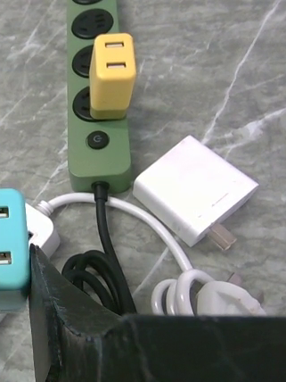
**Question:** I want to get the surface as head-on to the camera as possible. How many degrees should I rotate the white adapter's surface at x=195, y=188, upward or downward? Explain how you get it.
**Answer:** Normal (right, down, forward): x=0.04, y=-0.44, z=-0.90
Result: turn it 27 degrees downward

